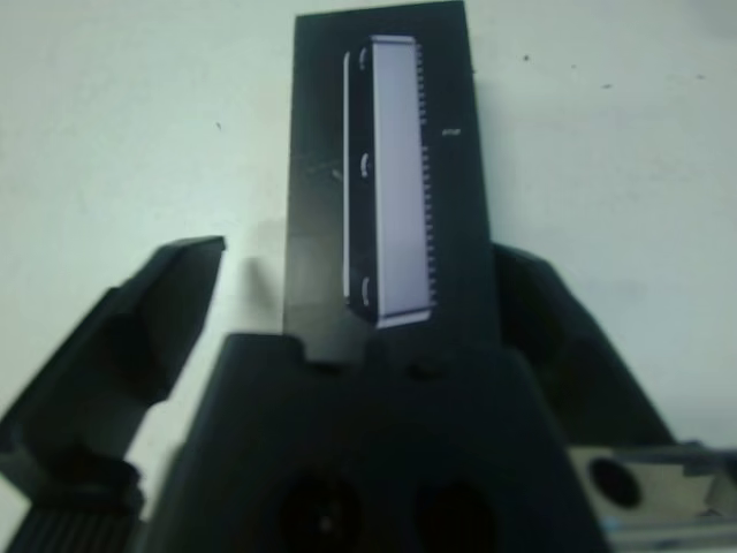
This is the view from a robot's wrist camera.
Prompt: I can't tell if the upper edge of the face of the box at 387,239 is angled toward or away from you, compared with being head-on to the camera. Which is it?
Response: away from me

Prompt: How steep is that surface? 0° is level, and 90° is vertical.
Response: 6 deg

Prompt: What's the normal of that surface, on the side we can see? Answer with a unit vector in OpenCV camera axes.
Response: (-0.03, -0.30, -0.95)

